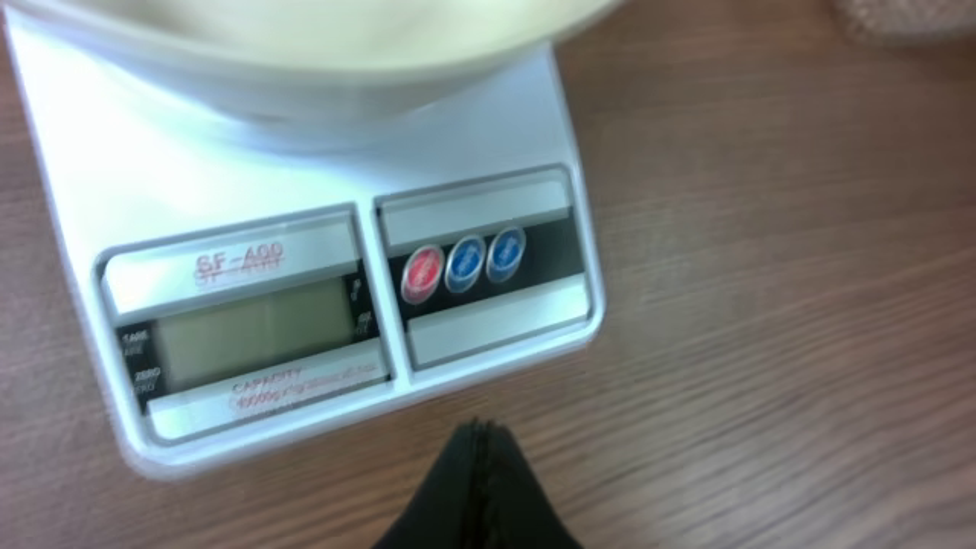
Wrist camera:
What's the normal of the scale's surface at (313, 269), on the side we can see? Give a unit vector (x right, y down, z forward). x=0.34, y=0.01, z=-0.94
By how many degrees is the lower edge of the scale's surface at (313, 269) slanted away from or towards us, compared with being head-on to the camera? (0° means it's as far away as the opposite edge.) 0°.
